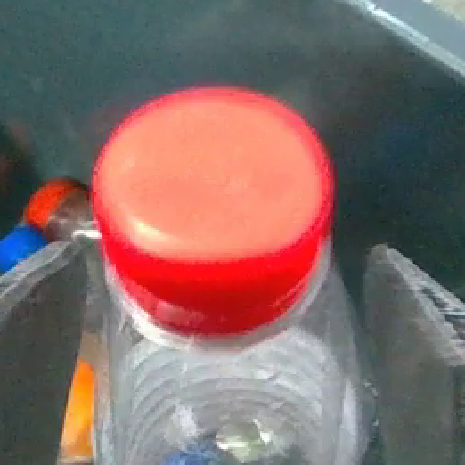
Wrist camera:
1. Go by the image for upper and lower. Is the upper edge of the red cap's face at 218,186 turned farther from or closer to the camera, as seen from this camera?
Farther from the camera
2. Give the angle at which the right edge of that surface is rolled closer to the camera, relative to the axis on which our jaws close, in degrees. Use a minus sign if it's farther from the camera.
-1
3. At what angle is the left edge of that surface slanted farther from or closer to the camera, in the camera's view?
2 degrees farther from the camera
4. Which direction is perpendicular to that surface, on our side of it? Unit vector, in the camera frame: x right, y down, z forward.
x=-0.01, y=-0.49, z=-0.87
